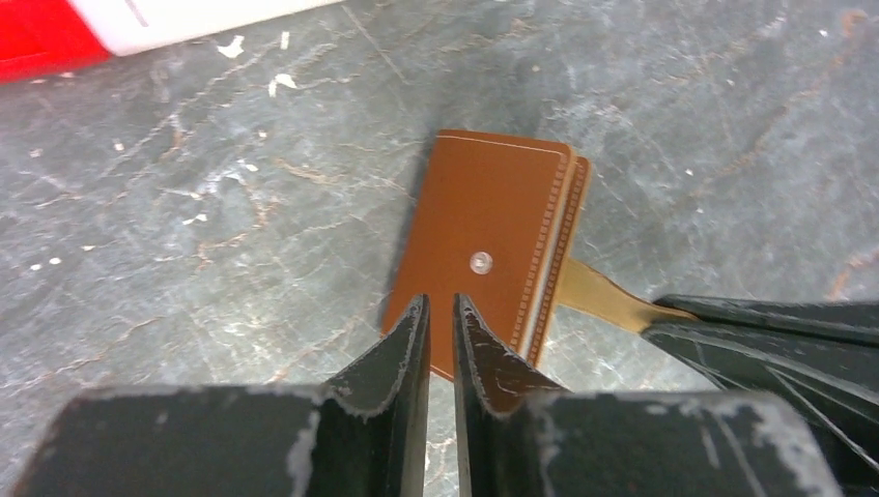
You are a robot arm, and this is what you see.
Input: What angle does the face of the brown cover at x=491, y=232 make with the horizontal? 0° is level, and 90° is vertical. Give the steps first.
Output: Normal (right, down, forward): [-0.64, -0.10, -0.77]
Up: [0.22, 0.12, -0.97]
Result: 54 degrees
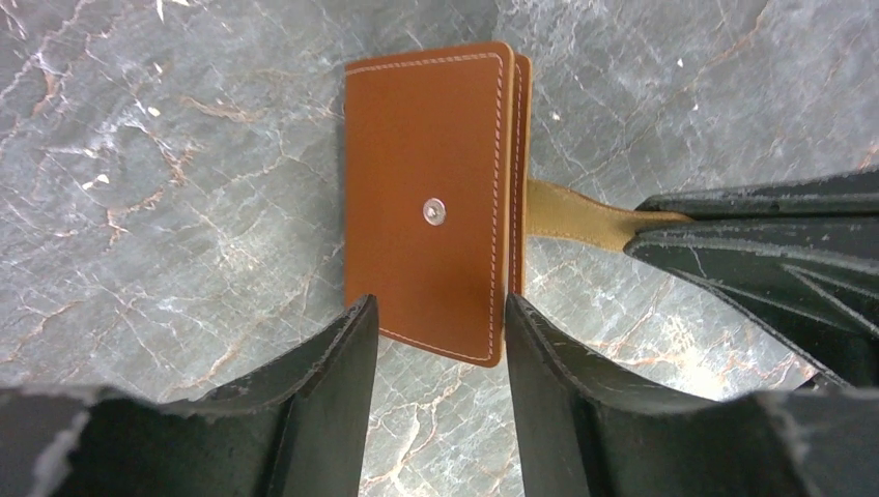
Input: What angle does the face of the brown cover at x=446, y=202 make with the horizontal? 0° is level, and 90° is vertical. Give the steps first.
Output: Normal (right, down, forward): [-0.58, 0.13, -0.80]
Up: [0.24, 0.17, -0.96]
Result: 49 degrees
